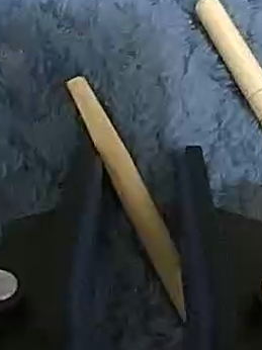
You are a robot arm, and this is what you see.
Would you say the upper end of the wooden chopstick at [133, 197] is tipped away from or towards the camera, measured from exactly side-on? away
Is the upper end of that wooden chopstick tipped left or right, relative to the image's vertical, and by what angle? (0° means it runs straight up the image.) 26° left
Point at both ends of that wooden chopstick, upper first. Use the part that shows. [76, 76] and [193, 316]
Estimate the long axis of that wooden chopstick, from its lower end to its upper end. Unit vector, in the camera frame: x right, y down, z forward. [-0.42, -0.89, 0.19]
